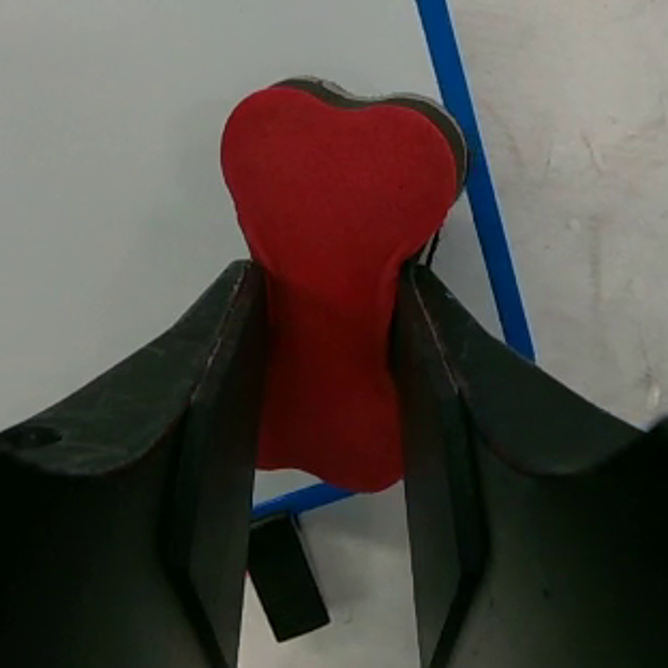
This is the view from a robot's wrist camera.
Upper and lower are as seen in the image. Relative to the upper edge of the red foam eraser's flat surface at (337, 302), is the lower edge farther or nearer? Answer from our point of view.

Farther

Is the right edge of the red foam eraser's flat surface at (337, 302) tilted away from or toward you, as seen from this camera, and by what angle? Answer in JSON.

{"direction": "toward", "degrees": 6}

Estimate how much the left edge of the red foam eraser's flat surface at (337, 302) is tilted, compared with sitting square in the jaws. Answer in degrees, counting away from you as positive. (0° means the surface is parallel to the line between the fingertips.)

6

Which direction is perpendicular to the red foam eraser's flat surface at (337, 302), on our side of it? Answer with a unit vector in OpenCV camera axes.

x=-0.10, y=0.42, z=-0.90

